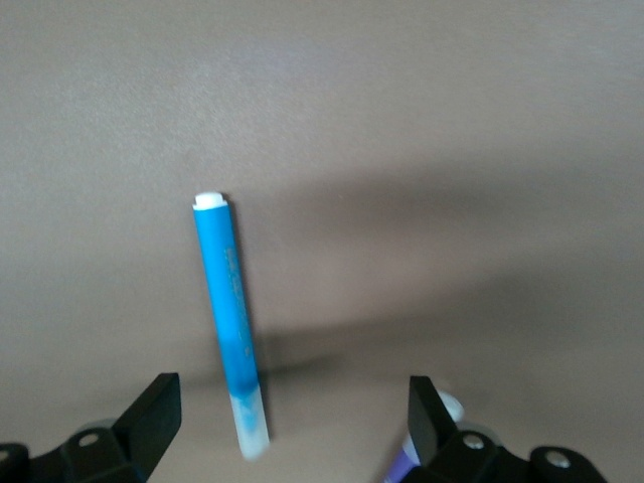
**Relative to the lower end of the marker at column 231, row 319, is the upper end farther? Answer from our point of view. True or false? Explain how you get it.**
Ends: upper column 209, row 192; lower column 257, row 458
Axis, lower to upper (right, down, forward): (-0.12, -0.97, -0.20)
Result: False

